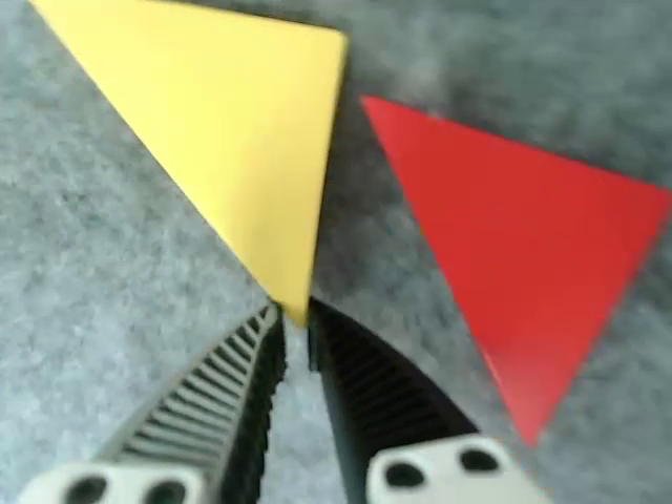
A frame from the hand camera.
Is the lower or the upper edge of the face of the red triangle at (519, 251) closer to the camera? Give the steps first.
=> Normal (right, down, forward): x=-0.23, y=0.28, z=-0.93
Result: The upper edge
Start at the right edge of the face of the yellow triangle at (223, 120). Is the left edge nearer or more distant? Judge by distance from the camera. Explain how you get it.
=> Normal (right, down, forward): x=-0.23, y=0.24, z=-0.94
Result: More distant
